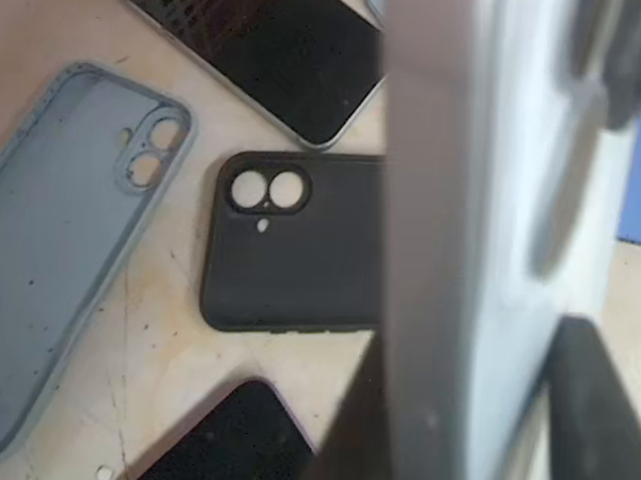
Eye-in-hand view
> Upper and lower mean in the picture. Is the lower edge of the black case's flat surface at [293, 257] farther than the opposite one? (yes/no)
No
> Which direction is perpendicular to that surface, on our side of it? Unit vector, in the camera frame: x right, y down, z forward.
[0.01, -0.21, -0.98]
